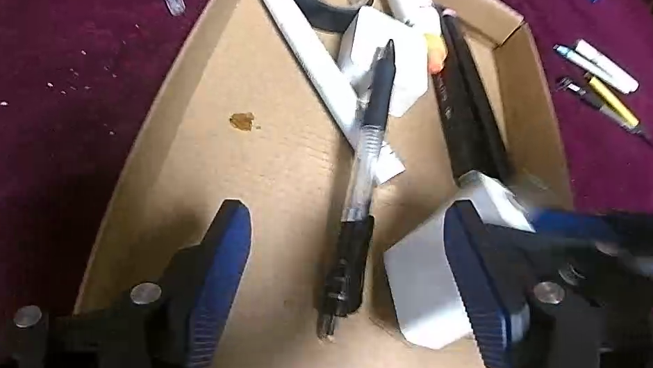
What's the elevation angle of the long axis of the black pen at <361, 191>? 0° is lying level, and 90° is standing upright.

8°

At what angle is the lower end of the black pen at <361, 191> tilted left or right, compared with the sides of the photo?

Left by 10°

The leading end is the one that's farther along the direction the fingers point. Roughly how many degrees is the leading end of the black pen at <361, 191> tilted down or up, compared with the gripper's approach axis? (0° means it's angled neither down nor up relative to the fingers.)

Up by 42°

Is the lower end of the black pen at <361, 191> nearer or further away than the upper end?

Nearer

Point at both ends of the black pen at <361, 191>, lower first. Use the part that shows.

<333, 340> and <388, 40>

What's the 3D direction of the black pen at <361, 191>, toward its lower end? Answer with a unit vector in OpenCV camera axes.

[-0.20, 0.92, -0.34]

